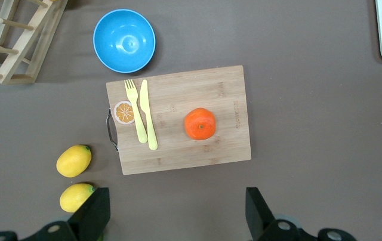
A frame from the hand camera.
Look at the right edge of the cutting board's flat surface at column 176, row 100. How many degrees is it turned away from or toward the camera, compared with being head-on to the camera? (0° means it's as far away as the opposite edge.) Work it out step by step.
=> Normal (right, down, forward): (0.00, 0.21, -0.98)
Result: Toward by 4°
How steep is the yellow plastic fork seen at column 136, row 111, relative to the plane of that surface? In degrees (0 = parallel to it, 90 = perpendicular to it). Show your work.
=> Ends: upper column 128, row 79; lower column 143, row 143
Axis, lower to upper (right, down, forward): (-0.19, -0.96, -0.21)
Other normal: (0.00, 0.21, -0.98)
Result: 0°
